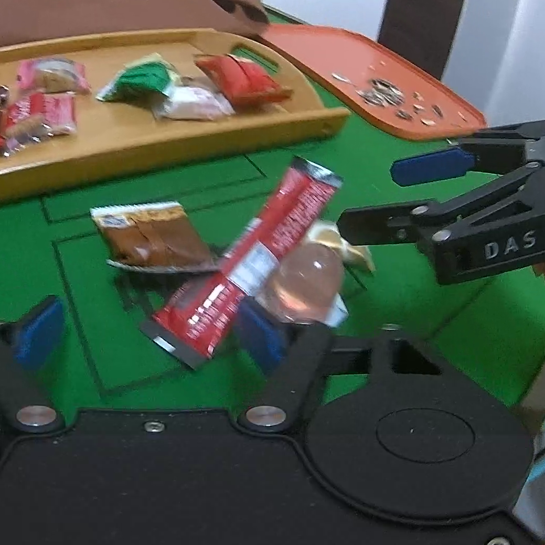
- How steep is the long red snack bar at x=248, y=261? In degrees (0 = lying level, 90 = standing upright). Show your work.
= Ends: upper x=326, y=166; lower x=164, y=352
Axis, lower to upper (right, down, forward): (0.54, -0.67, 0.52)
Up: (0.27, -0.64, -0.72)
Result: 11 degrees
